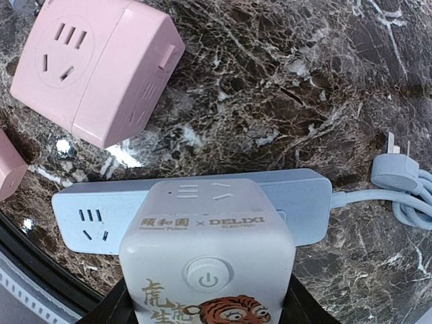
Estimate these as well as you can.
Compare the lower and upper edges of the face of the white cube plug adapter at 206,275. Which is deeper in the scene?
the lower edge
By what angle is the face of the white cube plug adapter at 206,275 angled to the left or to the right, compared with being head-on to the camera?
1° to the right
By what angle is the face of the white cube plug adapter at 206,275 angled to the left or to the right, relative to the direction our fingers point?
2° to the right
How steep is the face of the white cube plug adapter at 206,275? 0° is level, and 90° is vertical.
3°
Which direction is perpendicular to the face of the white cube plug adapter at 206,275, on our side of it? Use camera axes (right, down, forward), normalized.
[0.06, 0.21, -0.98]
